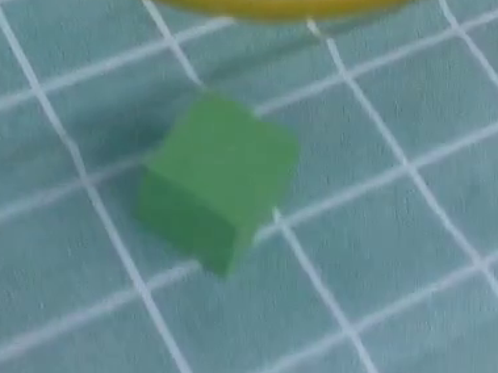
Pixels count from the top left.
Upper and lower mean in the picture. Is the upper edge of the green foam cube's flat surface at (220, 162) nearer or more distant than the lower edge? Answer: more distant
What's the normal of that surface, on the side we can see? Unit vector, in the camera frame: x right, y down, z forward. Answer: x=0.16, y=-0.47, z=-0.87
